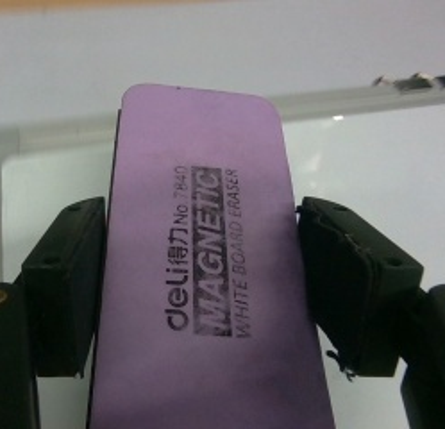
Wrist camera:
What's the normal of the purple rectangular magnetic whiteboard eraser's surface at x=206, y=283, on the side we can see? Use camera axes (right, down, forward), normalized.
(0.25, -0.47, -0.85)
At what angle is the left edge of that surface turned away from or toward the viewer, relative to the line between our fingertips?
7° toward the viewer
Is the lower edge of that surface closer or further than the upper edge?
closer
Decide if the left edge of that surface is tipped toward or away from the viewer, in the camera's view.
toward the viewer
